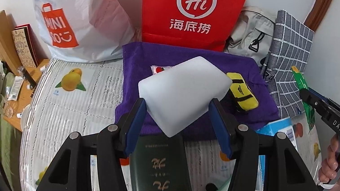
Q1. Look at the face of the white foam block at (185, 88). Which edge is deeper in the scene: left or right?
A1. the right edge

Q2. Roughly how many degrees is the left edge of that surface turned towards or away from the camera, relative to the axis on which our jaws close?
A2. towards the camera by 6°

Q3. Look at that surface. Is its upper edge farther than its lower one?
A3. yes

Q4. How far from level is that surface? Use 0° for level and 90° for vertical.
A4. 4°

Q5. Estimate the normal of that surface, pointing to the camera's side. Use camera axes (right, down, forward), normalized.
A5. (0.08, -0.46, -0.88)

